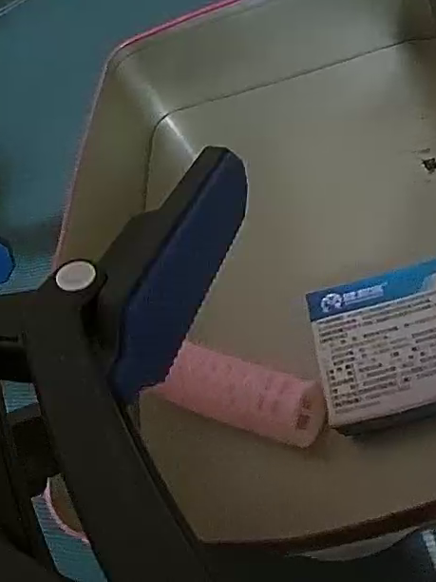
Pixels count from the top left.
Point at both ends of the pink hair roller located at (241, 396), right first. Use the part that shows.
(325, 423) and (159, 361)
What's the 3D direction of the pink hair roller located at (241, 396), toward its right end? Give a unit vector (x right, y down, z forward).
(0.80, 0.24, -0.56)
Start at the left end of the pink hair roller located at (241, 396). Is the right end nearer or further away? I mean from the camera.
nearer
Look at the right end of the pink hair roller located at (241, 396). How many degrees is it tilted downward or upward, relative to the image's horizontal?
21 degrees down
